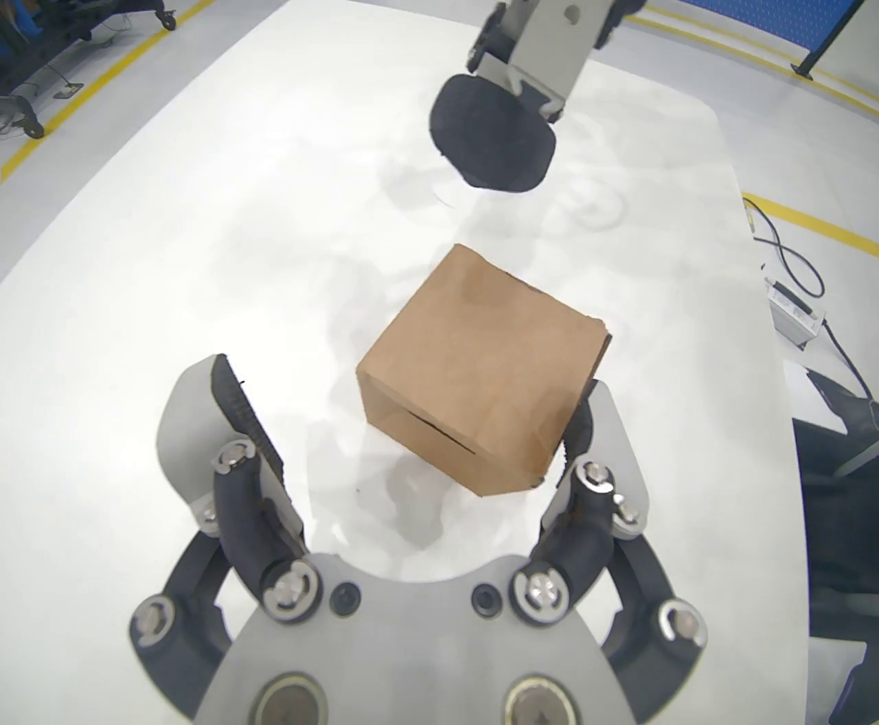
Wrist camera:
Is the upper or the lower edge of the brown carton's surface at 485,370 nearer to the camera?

The lower edge.

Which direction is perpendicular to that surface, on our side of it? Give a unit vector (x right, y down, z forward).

(0.13, -0.43, -0.89)

